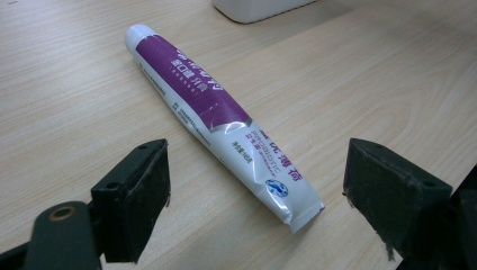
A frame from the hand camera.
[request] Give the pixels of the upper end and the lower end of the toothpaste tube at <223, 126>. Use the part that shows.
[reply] <130, 28> and <311, 219>
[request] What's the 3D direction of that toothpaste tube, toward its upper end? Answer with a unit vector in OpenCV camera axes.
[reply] (-0.63, -0.66, 0.41)
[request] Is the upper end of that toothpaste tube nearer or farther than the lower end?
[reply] Farther.
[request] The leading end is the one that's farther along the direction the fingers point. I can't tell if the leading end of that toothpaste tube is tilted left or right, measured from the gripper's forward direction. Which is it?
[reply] Left.
